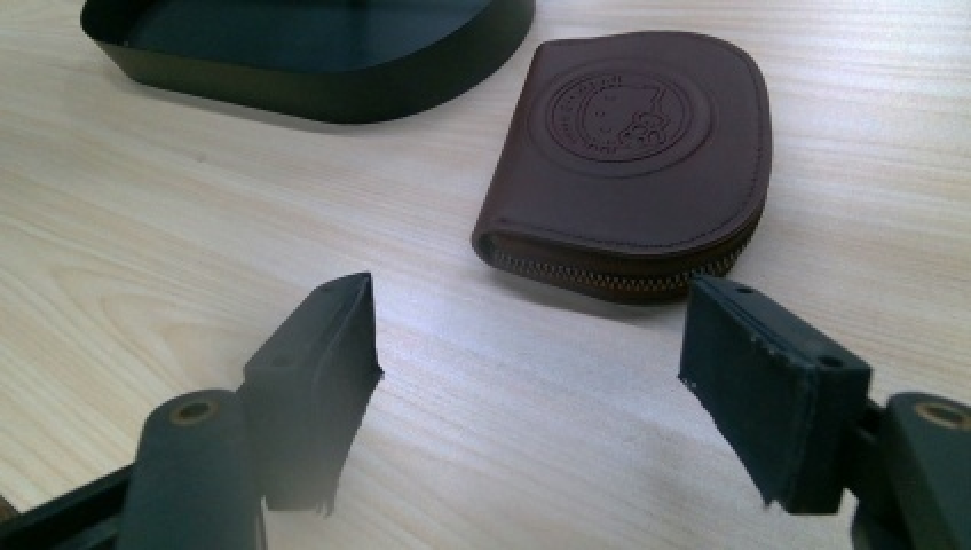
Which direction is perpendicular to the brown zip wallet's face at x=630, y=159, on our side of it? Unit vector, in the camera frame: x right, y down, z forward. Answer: x=-0.20, y=-0.53, z=-0.82
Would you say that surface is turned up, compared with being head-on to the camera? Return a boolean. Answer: true
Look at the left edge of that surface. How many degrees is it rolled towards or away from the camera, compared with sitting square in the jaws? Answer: away by 12 degrees
